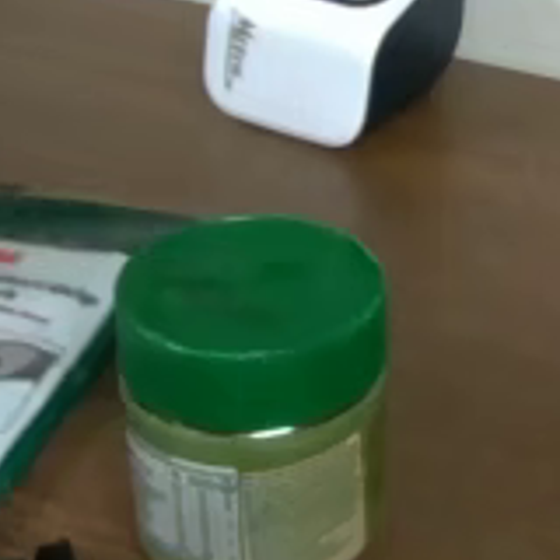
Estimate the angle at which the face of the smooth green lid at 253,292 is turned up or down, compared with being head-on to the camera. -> Up by 53 degrees.
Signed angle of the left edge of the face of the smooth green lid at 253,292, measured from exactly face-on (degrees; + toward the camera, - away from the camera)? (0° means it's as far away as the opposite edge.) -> -4
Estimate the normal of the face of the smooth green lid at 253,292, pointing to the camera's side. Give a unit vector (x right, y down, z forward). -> [-0.03, -0.81, -0.59]
